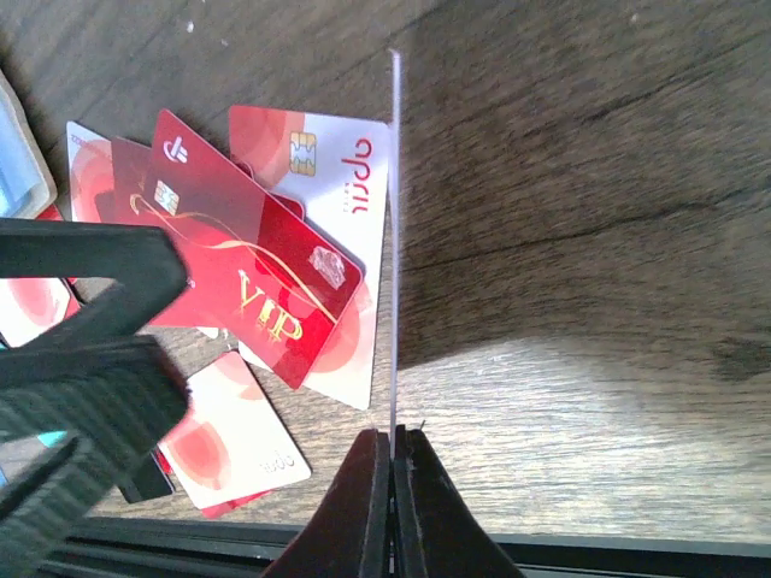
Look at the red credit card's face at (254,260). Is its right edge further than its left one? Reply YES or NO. NO
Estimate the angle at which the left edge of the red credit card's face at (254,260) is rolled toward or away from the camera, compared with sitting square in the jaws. away from the camera by 28 degrees
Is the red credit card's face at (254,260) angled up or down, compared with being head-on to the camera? down
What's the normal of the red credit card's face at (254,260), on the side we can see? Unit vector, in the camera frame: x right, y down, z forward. [-0.47, 0.30, -0.83]
